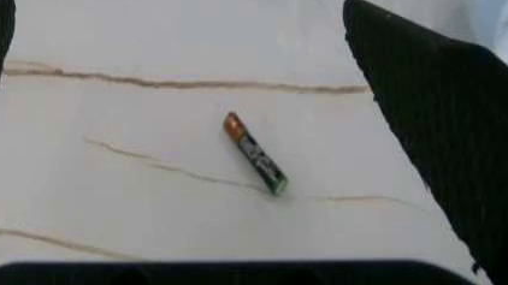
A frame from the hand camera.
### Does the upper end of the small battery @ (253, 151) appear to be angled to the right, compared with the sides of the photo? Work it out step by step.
Ends: upper (225, 117); lower (281, 188)
Result: no

